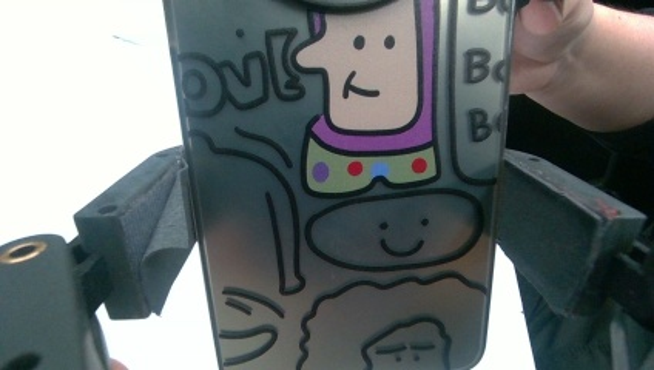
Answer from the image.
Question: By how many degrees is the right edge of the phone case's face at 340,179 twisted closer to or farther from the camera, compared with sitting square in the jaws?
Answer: 5 degrees farther

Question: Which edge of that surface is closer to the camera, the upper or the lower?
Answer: Upper

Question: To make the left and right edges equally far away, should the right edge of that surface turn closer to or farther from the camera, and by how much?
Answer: Turn it 7 degrees closer to the camera

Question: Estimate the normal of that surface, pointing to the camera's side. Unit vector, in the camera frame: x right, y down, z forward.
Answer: x=0.09, y=0.24, z=-0.97

